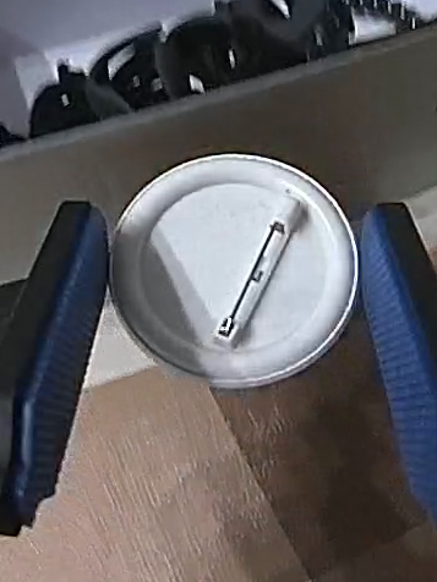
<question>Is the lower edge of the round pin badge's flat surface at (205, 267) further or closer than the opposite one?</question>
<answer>Closer.</answer>
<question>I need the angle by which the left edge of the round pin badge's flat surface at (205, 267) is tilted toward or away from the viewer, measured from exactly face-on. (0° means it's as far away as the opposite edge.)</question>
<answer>3° away from the viewer.</answer>
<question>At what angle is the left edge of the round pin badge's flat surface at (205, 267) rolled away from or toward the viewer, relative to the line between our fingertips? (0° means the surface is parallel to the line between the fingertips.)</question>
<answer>2° away from the viewer.</answer>
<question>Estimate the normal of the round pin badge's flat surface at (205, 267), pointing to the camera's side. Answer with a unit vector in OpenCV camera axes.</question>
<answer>(-0.04, -0.31, -0.95)</answer>
